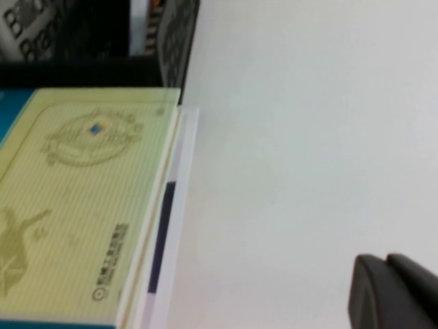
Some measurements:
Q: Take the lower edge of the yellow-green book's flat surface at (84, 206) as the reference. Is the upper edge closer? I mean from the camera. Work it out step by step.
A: Normal (right, down, forward): x=-0.03, y=-0.68, z=-0.74
Result: Nope
